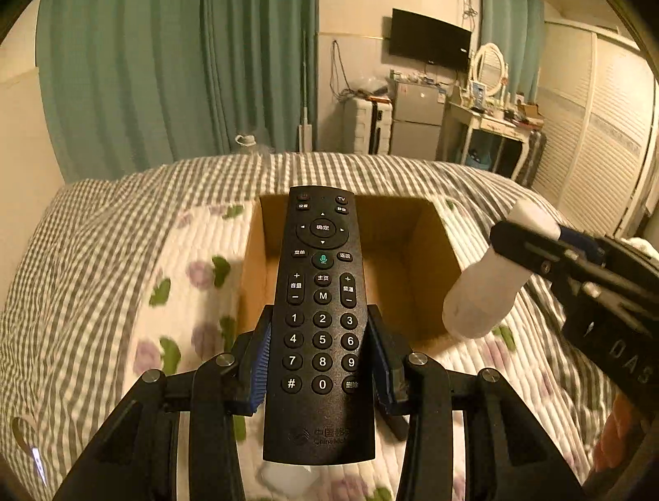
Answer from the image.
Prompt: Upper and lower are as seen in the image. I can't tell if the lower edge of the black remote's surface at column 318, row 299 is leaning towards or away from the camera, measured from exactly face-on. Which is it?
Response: towards the camera

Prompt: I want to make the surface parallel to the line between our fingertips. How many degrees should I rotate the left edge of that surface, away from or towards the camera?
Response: turn it 3° away from the camera

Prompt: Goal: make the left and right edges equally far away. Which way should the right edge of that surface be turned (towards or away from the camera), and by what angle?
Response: turn it 4° towards the camera

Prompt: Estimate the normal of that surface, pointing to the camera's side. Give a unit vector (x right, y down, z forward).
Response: [0.10, -0.61, -0.78]

